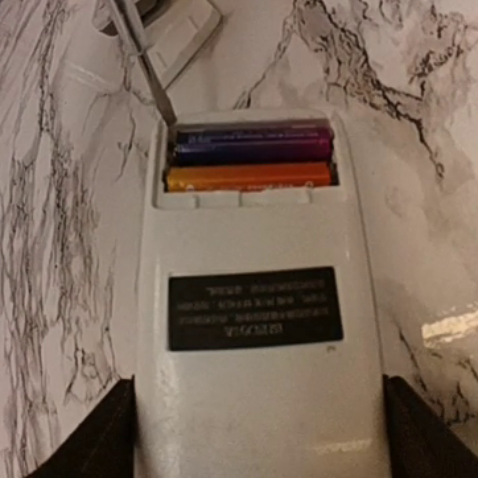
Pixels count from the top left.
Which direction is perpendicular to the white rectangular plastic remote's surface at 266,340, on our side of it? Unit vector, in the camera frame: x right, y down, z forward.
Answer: (-0.05, -0.42, -0.91)
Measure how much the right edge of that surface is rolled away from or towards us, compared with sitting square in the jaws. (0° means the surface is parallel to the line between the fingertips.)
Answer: 1 deg away from us
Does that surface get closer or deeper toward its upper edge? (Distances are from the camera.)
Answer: Deeper
